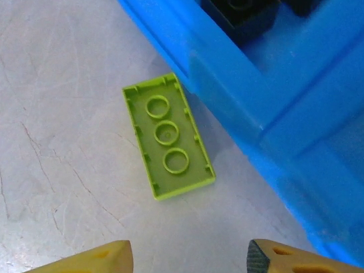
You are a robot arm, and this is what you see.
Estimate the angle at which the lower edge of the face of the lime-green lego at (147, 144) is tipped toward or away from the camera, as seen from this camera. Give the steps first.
Normal (right, down, forward): [-0.06, -0.36, -0.93]
Result: Toward the camera by 20°.
